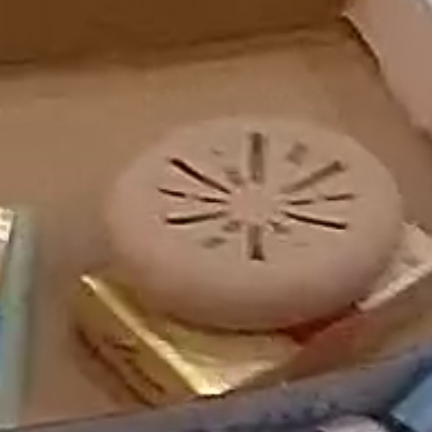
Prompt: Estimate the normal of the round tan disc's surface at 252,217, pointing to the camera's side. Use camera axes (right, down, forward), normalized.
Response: x=0.14, y=-0.72, z=-0.68

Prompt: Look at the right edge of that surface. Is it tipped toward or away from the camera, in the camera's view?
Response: Away

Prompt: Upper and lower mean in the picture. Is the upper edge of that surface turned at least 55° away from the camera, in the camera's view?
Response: No

